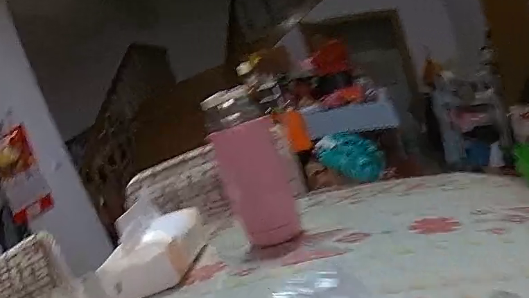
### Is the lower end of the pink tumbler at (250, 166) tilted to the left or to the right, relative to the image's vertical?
To the right

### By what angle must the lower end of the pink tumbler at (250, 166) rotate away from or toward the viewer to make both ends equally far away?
Turn it 5° toward the viewer

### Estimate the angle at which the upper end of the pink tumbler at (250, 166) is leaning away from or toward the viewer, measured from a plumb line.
1° away from the viewer

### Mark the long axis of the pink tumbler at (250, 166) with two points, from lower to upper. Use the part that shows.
(277, 244) and (223, 91)

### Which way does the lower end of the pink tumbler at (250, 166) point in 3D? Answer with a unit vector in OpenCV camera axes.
[0.30, 0.95, 0.05]

